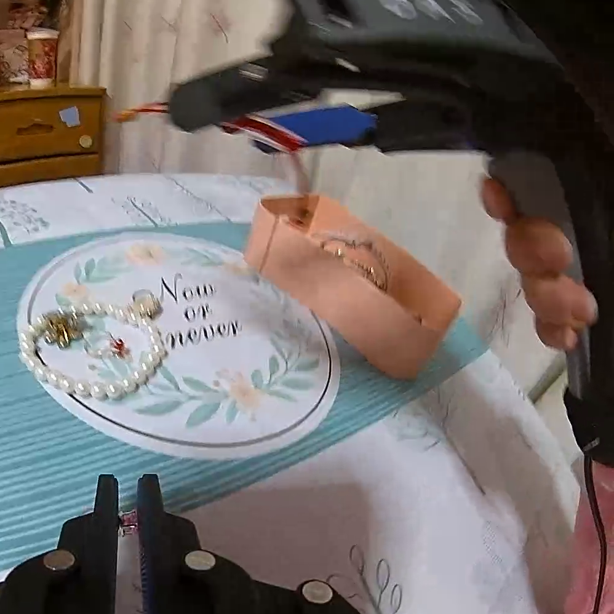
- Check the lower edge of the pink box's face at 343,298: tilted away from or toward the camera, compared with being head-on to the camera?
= away
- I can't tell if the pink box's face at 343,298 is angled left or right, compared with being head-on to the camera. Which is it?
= left
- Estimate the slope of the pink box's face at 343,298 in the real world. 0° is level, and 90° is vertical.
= 88°
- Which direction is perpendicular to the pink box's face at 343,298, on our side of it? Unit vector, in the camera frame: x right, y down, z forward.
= [-0.52, 0.29, -0.81]
